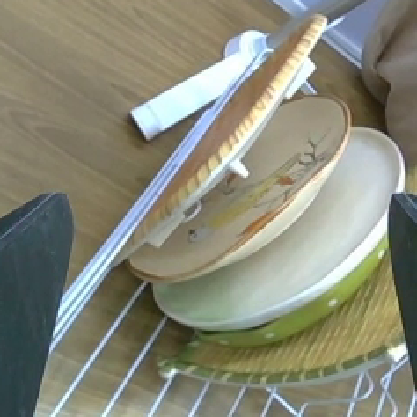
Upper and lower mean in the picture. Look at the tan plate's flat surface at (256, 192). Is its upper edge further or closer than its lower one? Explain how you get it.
Normal (right, down, forward): [-0.58, -0.70, -0.40]
Result: Further
